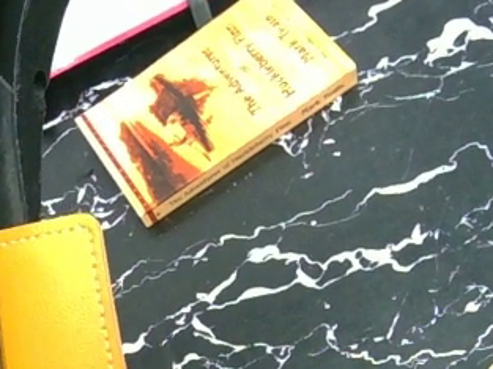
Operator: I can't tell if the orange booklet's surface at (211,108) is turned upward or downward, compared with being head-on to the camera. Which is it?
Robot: Up
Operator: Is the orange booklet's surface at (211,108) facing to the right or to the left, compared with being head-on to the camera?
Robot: Left
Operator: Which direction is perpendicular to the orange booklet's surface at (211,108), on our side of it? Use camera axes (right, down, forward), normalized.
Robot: (-0.15, -0.50, -0.85)
